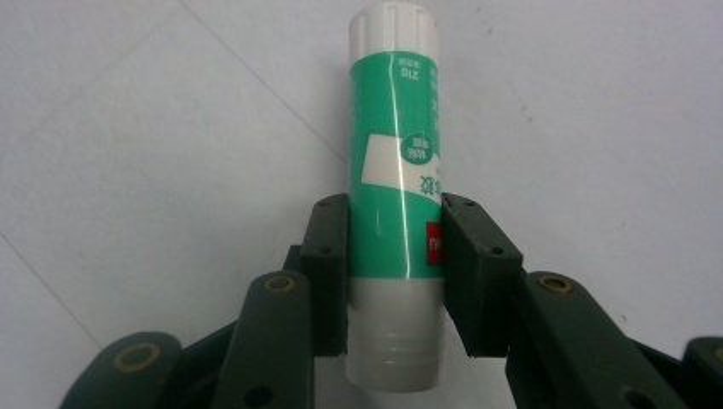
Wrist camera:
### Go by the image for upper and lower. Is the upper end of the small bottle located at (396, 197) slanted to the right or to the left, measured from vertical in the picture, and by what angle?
1 deg left

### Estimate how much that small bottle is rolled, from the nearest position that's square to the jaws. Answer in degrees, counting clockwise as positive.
-1

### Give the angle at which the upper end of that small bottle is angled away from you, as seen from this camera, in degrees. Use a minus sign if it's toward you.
6

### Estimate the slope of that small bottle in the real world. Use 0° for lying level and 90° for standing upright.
3 deg

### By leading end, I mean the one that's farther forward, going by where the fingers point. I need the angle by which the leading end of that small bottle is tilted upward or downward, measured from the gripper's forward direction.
68 deg up

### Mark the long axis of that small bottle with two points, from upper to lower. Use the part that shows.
(391, 2) and (400, 390)

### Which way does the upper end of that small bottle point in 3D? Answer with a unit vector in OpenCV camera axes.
(-0.02, -1.00, 0.07)

